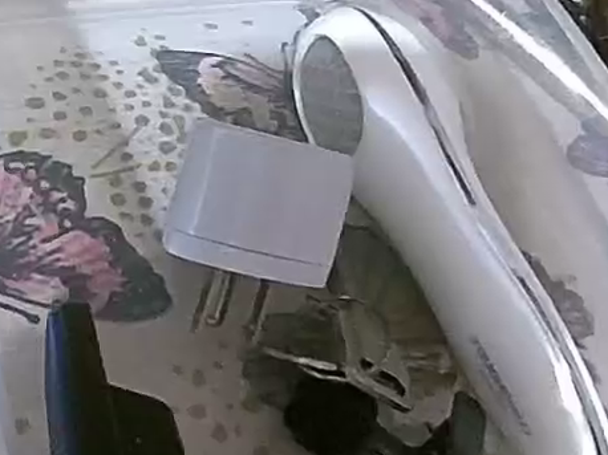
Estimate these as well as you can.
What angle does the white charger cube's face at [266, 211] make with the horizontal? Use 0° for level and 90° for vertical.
32 degrees
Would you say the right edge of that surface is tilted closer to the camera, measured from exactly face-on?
no
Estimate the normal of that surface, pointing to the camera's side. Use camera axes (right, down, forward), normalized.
[0.35, 0.04, -0.94]
